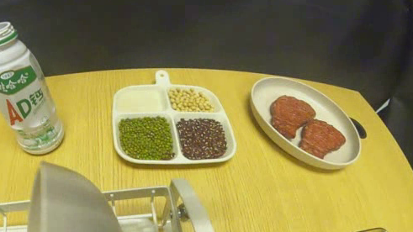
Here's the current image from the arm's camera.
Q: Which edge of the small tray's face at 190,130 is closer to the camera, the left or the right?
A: left
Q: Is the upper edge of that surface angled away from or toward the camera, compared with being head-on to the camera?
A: away
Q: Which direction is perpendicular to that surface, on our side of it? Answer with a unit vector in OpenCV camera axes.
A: (0.22, -0.71, -0.66)
